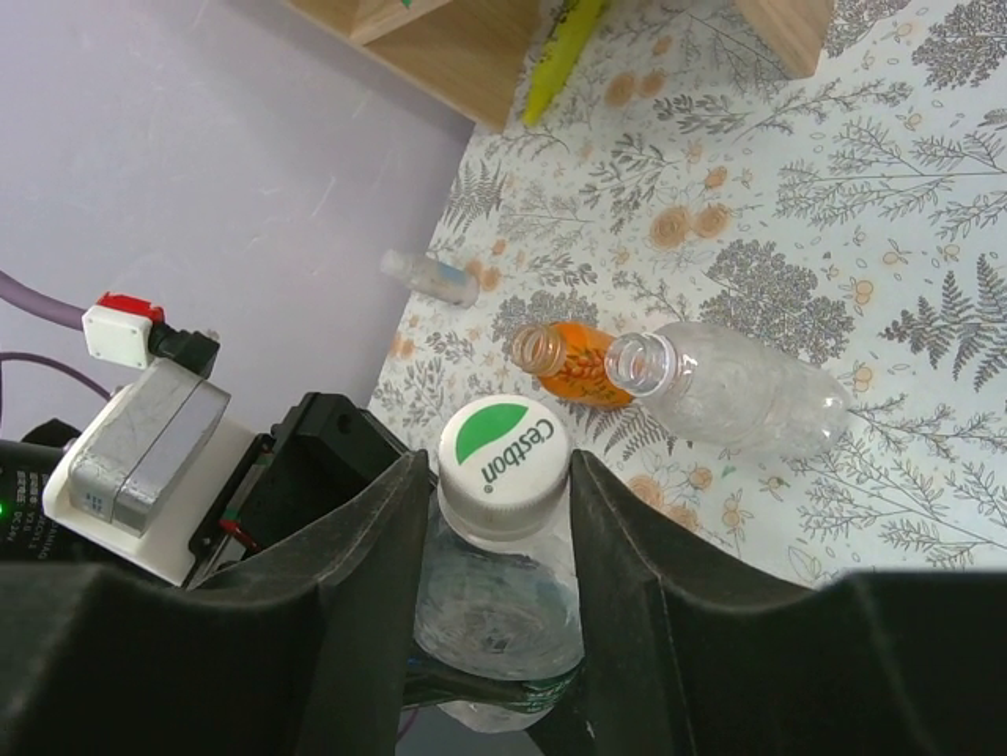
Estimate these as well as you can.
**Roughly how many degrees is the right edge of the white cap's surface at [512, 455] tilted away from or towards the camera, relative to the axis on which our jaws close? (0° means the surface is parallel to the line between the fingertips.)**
away by 3°

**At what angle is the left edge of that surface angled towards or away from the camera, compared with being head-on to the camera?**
towards by 4°

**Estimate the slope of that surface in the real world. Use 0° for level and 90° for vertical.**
51°

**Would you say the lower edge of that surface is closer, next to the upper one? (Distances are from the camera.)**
yes

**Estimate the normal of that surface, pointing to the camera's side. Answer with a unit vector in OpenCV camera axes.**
(0.05, -0.47, -0.88)

